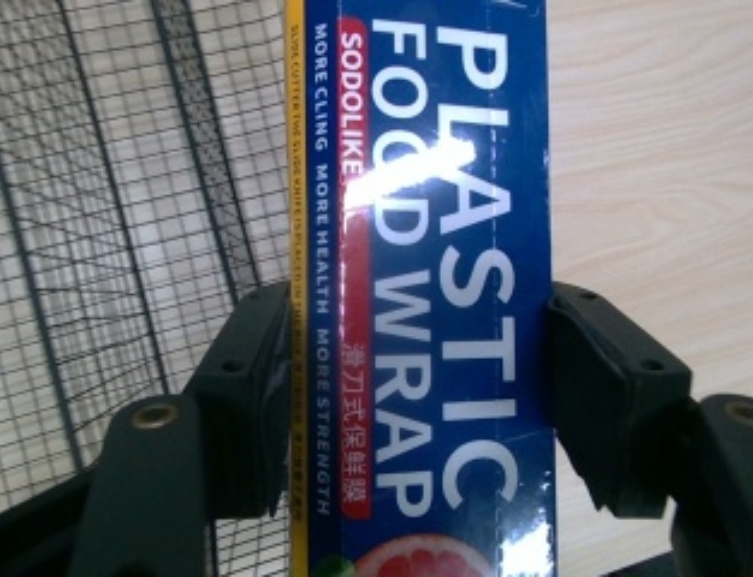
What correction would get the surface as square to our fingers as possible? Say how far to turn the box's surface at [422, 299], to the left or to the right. turn it to the left by 14 degrees
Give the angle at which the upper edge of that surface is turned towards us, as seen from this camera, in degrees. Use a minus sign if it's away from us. -4
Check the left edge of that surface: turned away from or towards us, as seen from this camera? towards us
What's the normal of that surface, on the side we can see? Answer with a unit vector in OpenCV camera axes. (0.24, -0.08, -0.97)
